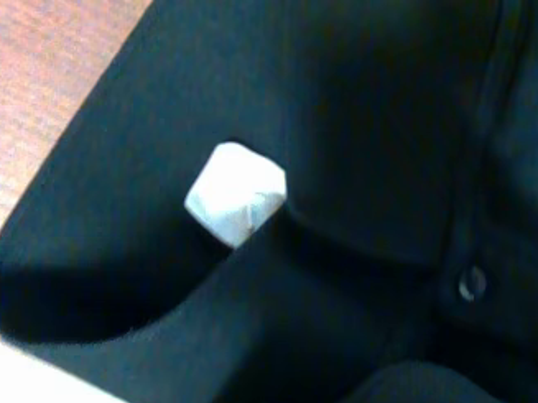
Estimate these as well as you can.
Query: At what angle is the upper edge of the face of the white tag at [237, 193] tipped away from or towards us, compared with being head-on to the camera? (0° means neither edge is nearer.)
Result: Towards by 4°.
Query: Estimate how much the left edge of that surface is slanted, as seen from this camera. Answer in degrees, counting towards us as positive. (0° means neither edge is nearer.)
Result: -7
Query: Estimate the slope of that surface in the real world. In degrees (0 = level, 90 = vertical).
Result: 2°.
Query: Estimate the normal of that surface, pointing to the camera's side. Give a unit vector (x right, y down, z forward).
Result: [-0.07, 0.08, -0.99]
